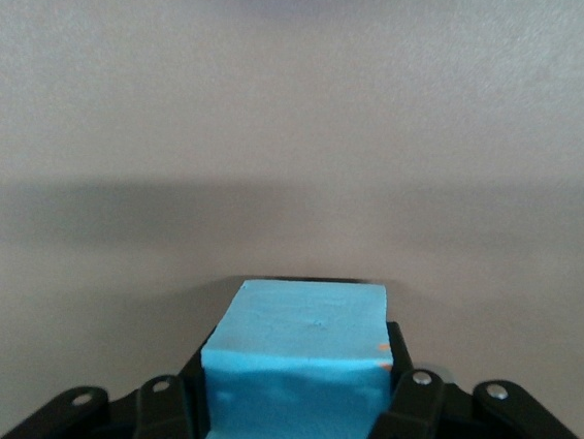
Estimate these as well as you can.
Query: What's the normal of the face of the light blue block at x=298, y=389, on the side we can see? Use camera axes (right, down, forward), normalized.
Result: x=-0.14, y=0.27, z=-0.95
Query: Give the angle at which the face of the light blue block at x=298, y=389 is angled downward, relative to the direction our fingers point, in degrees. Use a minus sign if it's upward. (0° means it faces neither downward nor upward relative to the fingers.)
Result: 5
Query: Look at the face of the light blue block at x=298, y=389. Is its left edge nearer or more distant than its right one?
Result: More distant
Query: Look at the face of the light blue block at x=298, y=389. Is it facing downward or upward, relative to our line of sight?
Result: Downward
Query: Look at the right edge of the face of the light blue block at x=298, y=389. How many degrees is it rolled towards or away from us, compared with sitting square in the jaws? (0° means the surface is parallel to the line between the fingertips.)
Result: 3 degrees towards us
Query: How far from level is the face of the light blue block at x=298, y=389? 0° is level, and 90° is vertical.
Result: 2 degrees
